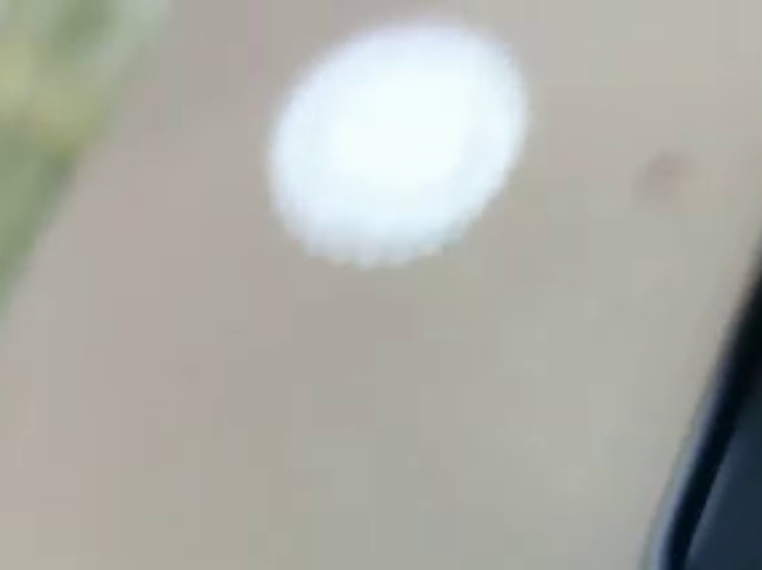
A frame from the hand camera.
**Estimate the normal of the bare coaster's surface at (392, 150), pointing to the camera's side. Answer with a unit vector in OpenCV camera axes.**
(-0.23, -0.40, -0.89)

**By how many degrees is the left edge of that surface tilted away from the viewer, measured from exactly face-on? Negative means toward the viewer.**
15

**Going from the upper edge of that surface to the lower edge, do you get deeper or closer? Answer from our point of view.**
closer

